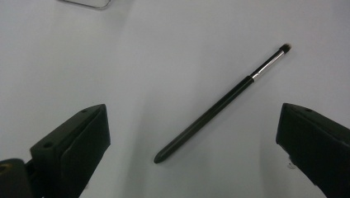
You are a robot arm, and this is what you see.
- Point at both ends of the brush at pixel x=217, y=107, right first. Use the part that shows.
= x=289, y=45 and x=154, y=162
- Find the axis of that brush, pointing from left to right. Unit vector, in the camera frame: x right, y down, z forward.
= [0.76, -0.60, 0.23]
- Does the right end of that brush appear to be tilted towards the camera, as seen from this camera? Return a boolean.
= False
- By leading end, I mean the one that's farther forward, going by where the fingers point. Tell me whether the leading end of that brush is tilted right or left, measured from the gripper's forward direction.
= Right
